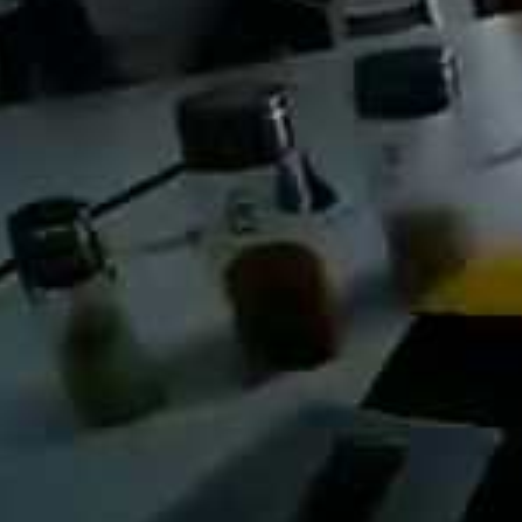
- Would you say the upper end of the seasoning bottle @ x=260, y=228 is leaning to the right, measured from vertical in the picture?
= No
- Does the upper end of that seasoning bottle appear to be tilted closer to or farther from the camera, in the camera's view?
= Closer
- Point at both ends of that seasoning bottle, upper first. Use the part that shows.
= x=227, y=86 and x=306, y=367
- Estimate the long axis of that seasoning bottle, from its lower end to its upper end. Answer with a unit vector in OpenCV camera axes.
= x=-0.23, y=-0.90, z=-0.37
